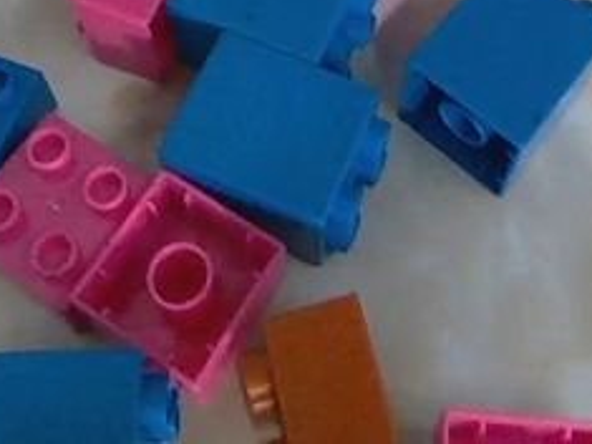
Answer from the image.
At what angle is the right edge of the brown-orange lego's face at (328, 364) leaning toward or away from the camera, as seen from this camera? 1° toward.
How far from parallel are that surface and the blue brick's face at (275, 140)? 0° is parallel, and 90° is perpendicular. 2°.
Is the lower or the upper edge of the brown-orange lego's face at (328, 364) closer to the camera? Lower.
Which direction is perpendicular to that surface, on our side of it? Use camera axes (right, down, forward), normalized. (-0.04, -0.28, -0.96)
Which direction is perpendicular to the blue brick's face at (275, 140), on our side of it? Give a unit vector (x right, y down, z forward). (-0.02, -0.30, -0.95)
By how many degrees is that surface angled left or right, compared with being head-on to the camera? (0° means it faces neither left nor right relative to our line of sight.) 2° left.
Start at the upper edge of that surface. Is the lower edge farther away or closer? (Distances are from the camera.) Closer.
